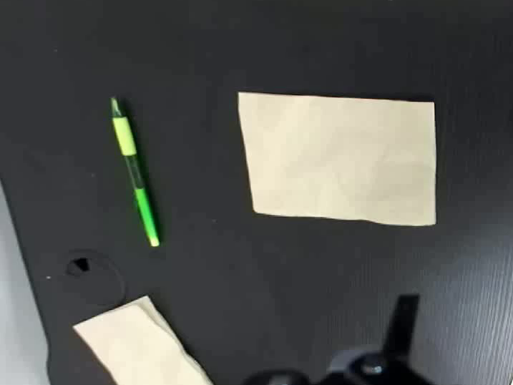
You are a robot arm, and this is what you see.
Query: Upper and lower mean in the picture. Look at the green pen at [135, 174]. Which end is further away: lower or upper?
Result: Lower.
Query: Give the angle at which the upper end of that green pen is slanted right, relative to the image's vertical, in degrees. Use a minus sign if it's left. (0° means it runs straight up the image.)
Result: -16
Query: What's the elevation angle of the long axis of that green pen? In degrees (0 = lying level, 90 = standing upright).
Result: 0°.
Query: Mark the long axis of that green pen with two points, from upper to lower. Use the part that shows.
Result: [113, 97] and [155, 246]
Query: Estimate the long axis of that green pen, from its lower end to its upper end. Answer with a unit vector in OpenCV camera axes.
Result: x=-0.13, y=-0.94, z=-0.32
